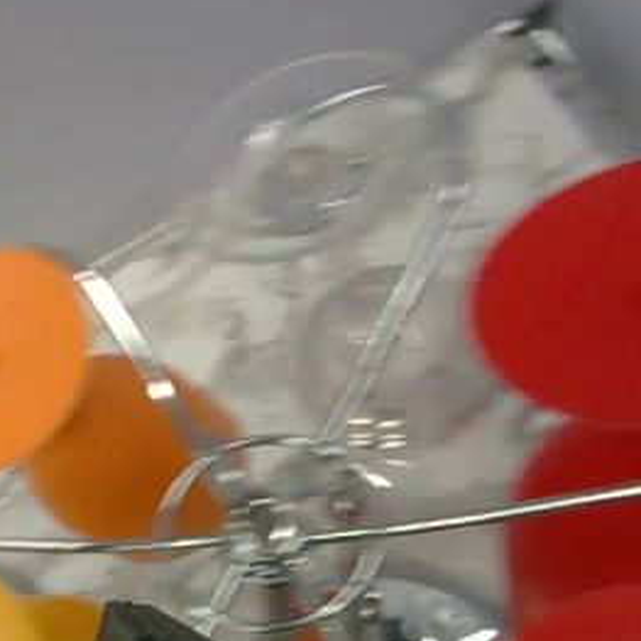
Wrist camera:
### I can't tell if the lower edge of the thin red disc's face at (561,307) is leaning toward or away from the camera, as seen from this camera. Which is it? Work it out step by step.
Normal (right, down, forward): [-0.24, -0.58, -0.78]
Result: toward the camera

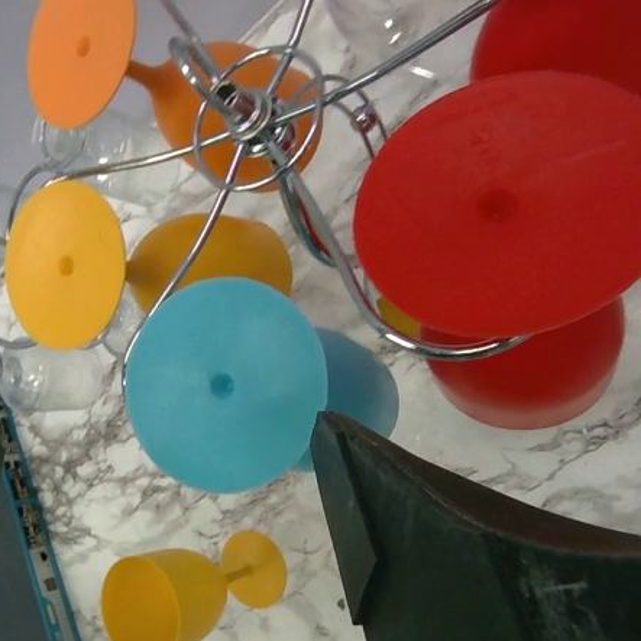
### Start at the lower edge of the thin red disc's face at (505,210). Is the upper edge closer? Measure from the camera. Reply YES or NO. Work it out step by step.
Normal (right, down, forward): [-0.32, -0.28, -0.90]
Result: NO

